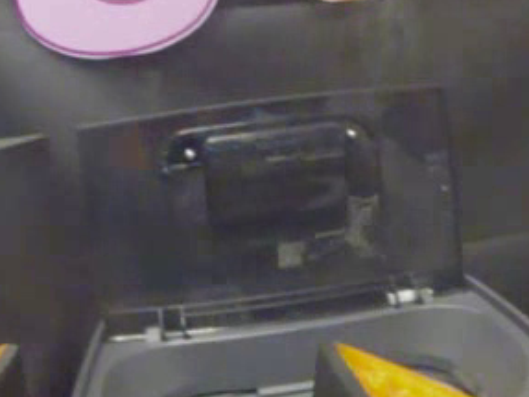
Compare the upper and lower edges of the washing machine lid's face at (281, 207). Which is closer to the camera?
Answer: Upper
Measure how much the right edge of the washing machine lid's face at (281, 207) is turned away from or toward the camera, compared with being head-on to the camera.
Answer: 6° away
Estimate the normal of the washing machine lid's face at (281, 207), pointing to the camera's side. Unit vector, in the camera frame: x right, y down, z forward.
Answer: [0.08, 0.23, -0.97]
